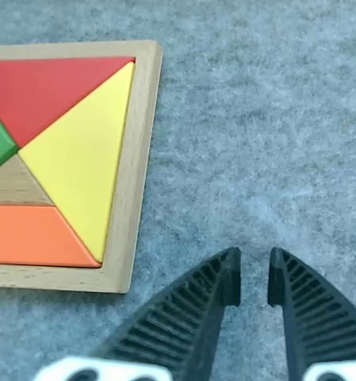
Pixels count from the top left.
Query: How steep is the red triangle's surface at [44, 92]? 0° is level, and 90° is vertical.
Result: 1 degree.
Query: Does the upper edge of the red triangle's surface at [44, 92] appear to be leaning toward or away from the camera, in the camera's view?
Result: Away.
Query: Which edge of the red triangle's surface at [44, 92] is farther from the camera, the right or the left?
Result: Left.
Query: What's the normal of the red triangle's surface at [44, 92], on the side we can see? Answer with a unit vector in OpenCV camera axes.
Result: [-0.31, -0.30, -0.90]
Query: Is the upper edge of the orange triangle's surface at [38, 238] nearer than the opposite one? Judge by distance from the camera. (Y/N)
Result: N
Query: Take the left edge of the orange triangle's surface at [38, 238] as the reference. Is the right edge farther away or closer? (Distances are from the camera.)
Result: Closer.
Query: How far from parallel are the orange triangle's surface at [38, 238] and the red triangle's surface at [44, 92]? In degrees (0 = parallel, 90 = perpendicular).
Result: 2 degrees.
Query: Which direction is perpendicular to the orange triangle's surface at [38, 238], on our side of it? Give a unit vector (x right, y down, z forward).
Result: [-0.31, -0.27, -0.91]
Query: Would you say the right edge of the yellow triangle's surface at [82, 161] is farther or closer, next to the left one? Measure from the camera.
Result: Closer.
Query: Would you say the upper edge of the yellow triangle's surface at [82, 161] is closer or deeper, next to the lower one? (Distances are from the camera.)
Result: Deeper.
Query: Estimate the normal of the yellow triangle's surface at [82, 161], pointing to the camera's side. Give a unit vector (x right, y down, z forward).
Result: [-0.29, -0.29, -0.91]
